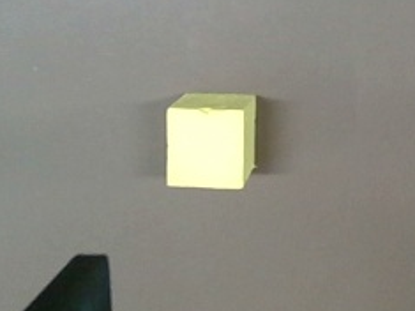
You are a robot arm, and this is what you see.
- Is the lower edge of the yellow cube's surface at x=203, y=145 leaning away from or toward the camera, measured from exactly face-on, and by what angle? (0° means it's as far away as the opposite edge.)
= away from the camera by 16°
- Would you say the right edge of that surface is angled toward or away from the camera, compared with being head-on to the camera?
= toward the camera
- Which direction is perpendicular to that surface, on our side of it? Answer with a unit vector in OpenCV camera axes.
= x=-0.22, y=0.28, z=-0.93
